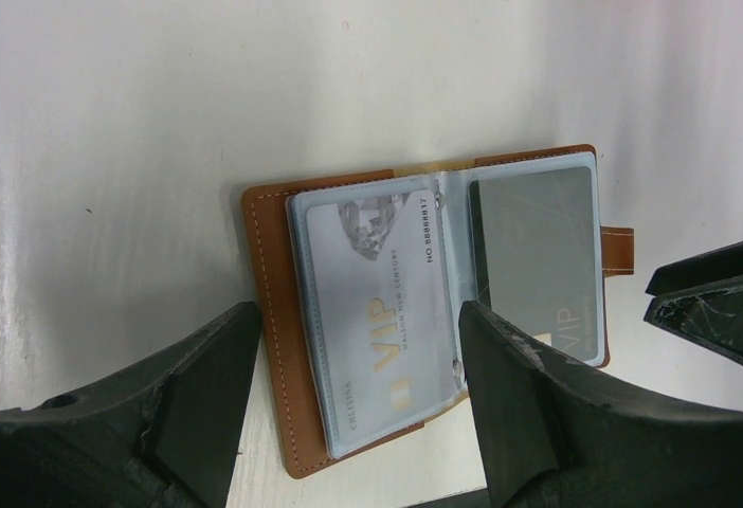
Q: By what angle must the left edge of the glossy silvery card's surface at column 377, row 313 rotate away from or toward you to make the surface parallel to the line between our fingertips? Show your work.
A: Normal (right, down, forward): [0.54, 0.06, -0.84]
Line between the fingertips: [1.00, -0.01, 0.02]
Result: Turn it 32° away from me.
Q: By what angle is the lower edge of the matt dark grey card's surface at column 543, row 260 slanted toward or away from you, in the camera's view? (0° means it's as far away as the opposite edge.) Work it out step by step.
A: Normal (right, down, forward): [0.28, 0.07, -0.96]
Result: 6° away.
